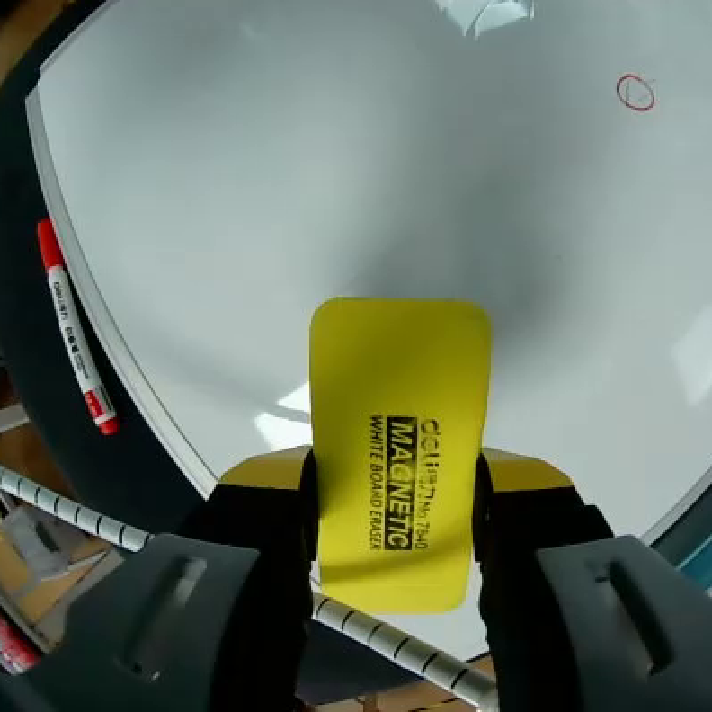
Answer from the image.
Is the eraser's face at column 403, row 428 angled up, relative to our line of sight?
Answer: Nope.
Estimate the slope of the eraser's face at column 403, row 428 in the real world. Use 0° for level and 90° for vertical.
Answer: 4°.
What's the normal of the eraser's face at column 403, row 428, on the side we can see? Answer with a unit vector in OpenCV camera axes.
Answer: (-0.13, 0.11, -0.99)
